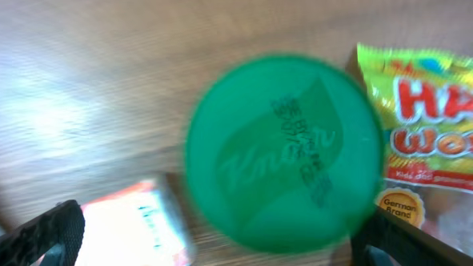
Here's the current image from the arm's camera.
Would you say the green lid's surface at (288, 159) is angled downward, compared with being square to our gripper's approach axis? No.
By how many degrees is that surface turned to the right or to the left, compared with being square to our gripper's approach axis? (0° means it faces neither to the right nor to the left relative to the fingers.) 5° to the left.
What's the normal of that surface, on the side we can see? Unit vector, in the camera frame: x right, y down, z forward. x=0.00, y=-0.04, z=-1.00
